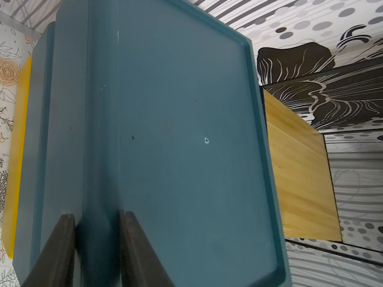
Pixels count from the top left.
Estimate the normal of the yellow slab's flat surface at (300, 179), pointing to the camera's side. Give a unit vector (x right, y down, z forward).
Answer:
(0.83, -0.09, -0.55)
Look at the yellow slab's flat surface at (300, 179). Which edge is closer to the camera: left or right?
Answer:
left
